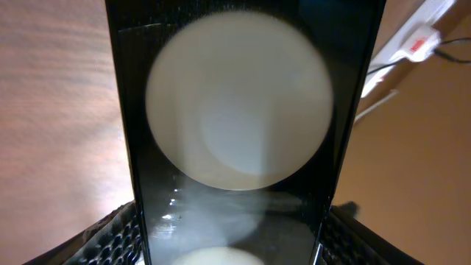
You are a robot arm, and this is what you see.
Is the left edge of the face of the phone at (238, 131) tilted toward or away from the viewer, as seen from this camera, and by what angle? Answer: 0°
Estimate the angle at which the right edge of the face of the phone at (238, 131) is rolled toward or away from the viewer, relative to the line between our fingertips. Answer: 0°
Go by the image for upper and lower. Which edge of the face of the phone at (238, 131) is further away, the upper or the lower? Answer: Lower
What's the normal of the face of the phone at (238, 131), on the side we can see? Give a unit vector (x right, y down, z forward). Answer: x=-0.01, y=0.43, z=-0.90
